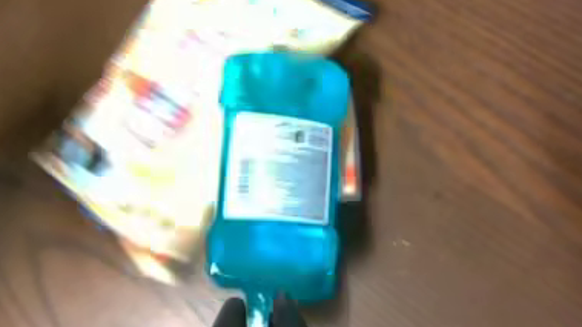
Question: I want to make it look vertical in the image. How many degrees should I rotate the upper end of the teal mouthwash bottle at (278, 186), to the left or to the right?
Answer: turn it 4 deg to the left

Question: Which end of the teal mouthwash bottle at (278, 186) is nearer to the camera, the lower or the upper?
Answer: the lower end

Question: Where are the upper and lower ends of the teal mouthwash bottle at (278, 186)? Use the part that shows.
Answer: (288, 52) and (268, 324)

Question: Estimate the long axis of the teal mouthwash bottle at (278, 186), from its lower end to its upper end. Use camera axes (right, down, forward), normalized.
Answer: (0.07, -0.97, 0.24)

